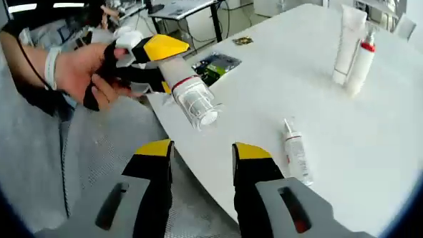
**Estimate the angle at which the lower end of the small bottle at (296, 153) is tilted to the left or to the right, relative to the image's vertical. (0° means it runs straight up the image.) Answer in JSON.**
{"direction": "right", "degrees": 15}

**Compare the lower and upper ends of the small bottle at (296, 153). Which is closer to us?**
the lower end

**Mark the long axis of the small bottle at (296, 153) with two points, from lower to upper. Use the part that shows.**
(303, 187) and (285, 118)

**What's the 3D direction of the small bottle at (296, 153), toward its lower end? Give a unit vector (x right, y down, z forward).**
(-0.03, 0.78, -0.62)

